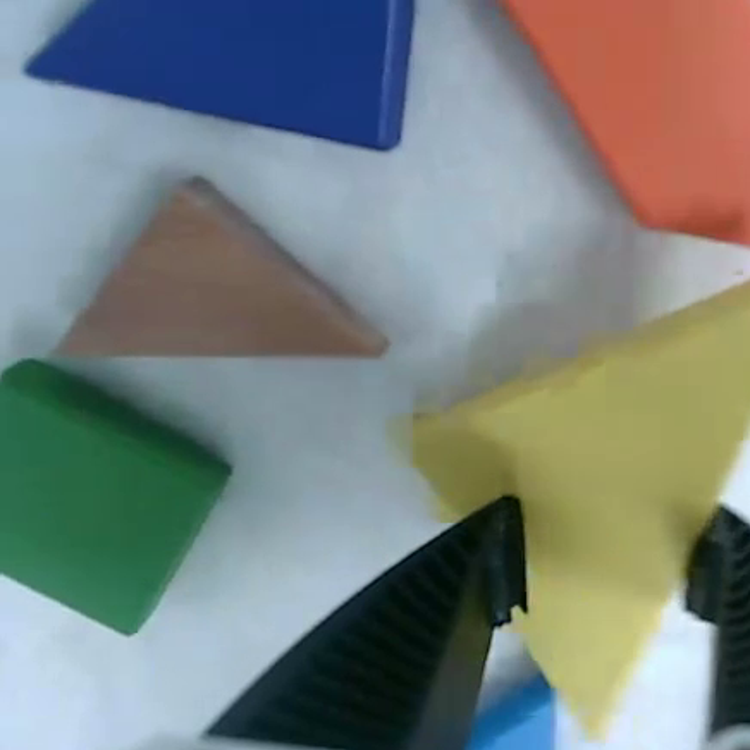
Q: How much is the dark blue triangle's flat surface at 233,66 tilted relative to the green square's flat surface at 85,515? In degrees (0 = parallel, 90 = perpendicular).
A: 4°.
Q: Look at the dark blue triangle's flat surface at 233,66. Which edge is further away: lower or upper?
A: Lower.
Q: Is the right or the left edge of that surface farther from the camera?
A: Left.
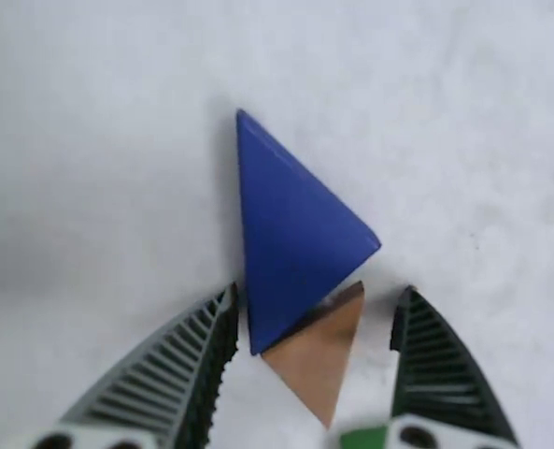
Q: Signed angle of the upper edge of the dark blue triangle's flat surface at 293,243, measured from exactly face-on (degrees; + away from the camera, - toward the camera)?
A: -26
